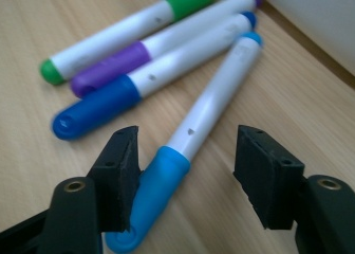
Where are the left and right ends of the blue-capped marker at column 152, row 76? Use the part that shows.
column 56, row 134 and column 254, row 16
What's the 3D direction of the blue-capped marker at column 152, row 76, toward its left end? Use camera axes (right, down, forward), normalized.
(-0.80, 0.54, -0.25)
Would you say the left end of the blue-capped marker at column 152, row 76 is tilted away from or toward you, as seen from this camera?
Toward me.
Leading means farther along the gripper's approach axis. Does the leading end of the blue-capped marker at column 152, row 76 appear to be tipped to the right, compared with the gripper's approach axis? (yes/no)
Yes.
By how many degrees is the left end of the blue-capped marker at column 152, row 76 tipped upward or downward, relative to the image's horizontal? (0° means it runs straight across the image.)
31 deg downward.
